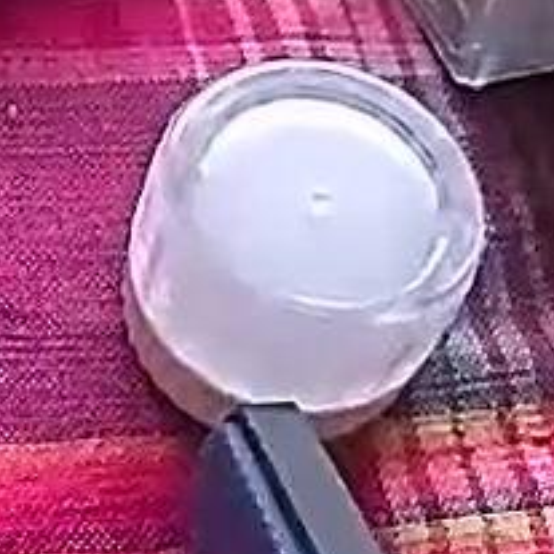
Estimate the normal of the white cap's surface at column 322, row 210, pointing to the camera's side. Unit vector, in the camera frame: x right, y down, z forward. (0.38, -0.38, -0.84)
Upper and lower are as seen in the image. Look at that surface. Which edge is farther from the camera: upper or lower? the upper edge
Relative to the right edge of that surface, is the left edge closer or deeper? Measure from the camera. closer
